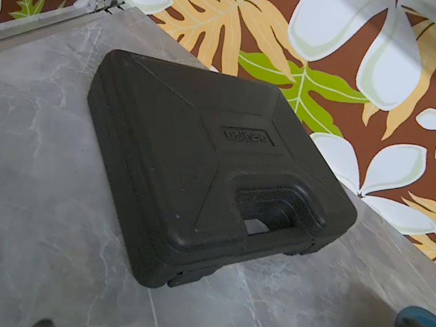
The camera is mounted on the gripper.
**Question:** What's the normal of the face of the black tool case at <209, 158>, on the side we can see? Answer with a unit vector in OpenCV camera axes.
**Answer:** (0.52, -0.60, -0.60)

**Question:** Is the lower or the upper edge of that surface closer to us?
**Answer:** The lower edge

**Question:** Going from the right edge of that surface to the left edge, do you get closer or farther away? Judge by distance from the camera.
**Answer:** Closer

